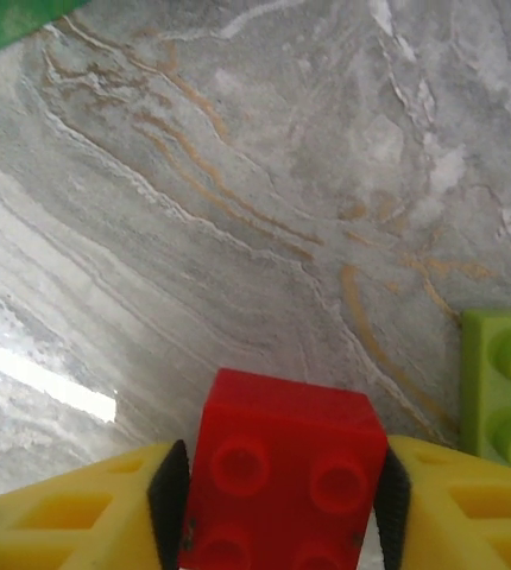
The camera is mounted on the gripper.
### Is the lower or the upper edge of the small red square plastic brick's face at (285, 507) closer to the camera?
The upper edge.

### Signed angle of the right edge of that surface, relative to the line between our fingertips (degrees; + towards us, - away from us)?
1

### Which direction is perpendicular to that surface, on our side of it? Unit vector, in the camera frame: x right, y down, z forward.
[-0.06, 0.12, -0.99]

